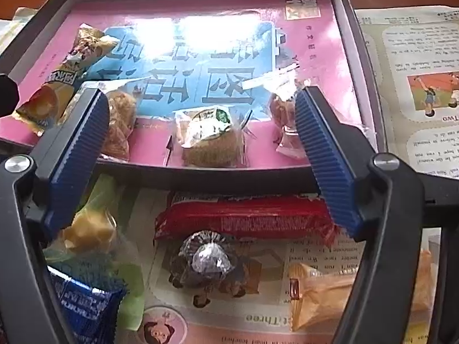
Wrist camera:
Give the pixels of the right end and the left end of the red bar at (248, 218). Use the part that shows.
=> (339, 215) and (156, 212)
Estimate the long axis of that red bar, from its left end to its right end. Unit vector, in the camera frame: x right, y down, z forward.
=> x=0.99, y=0.04, z=-0.12
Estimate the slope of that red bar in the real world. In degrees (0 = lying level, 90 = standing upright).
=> 1°.
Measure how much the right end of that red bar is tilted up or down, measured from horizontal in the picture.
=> Down by 1°.
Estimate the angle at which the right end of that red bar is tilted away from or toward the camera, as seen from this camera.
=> Toward by 4°.
